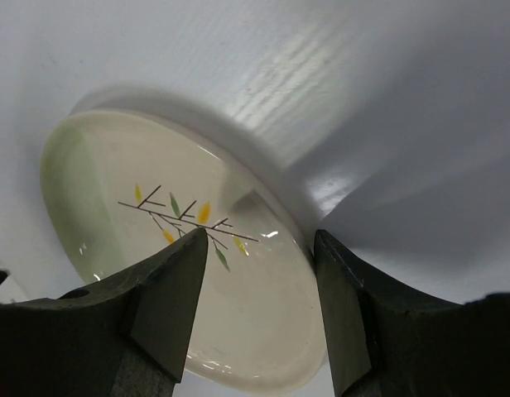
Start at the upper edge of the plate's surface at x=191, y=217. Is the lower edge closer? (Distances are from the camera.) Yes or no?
No
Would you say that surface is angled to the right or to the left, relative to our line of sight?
To the left
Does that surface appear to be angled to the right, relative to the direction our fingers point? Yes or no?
No
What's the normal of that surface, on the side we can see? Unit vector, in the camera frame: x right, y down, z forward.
(-0.45, 0.50, -0.74)
